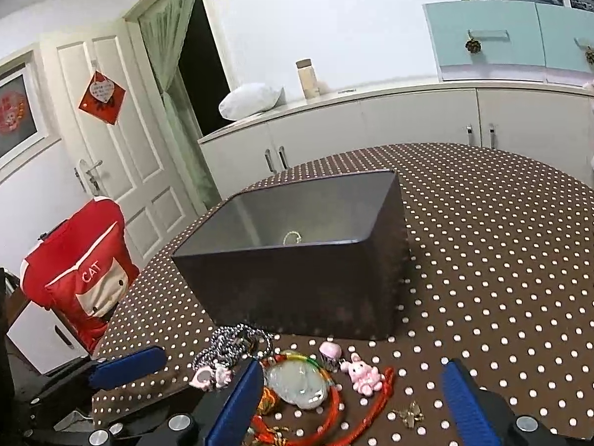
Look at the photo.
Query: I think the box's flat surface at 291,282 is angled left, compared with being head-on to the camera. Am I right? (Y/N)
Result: Y
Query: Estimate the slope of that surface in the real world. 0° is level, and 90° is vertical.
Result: 89 degrees
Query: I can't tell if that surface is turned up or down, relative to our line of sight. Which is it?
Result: Down
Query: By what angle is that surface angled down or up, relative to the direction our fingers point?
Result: Down by 28 degrees
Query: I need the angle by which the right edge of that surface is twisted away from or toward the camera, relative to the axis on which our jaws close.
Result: Toward by 15 degrees
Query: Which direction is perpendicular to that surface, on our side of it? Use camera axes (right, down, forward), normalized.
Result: [-0.39, 0.50, -0.77]
